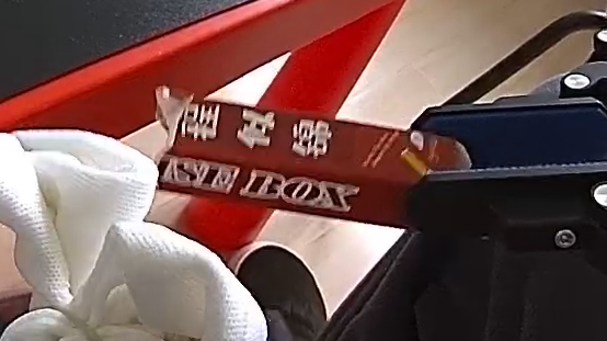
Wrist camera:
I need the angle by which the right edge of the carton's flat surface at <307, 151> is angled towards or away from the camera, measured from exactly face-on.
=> 7 deg away from the camera
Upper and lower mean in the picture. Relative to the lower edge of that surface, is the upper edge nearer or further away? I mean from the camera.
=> further away
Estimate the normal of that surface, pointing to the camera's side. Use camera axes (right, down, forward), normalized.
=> [0.11, -0.36, -0.93]
